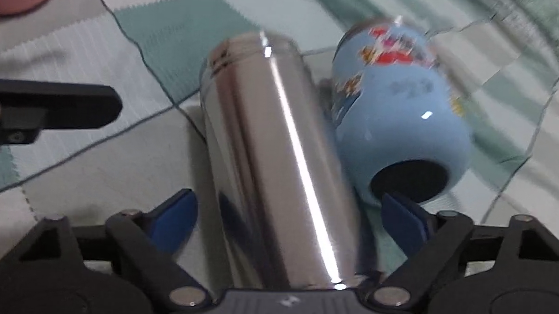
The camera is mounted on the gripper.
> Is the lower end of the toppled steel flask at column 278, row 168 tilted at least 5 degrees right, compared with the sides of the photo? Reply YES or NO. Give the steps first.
Ends: lower column 321, row 299; upper column 237, row 35
Result: YES
